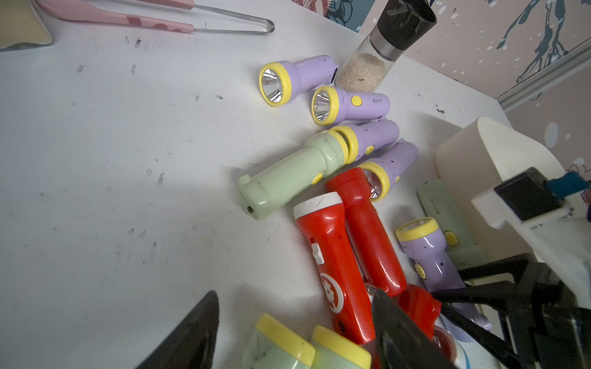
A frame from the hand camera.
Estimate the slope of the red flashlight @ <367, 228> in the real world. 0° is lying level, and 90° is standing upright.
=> 7 deg
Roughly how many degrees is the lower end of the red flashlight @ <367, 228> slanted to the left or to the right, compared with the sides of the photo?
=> 19 deg right
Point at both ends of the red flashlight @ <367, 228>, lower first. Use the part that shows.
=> <390, 297> and <347, 170>
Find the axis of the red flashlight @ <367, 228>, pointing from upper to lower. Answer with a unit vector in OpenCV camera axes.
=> [0.30, 0.94, -0.15]
